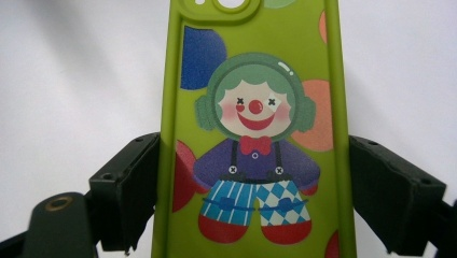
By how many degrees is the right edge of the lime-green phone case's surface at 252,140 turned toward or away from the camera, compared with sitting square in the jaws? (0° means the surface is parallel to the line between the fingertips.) 1 deg toward.
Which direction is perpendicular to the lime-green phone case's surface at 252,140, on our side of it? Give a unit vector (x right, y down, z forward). [0.00, -0.18, -0.98]
